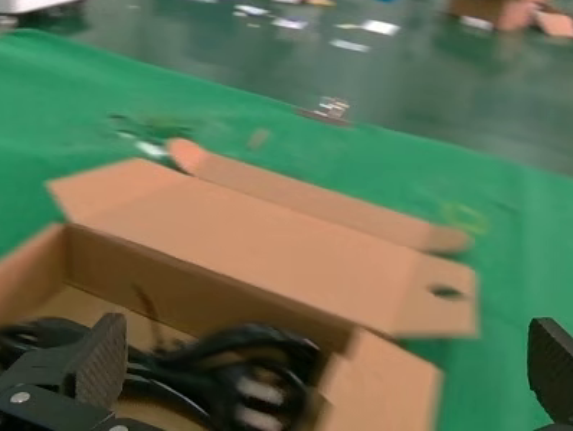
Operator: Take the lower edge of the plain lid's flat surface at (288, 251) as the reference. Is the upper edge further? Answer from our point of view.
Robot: yep
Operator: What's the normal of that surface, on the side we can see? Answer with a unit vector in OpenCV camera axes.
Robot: x=0.22, y=-0.93, z=-0.30
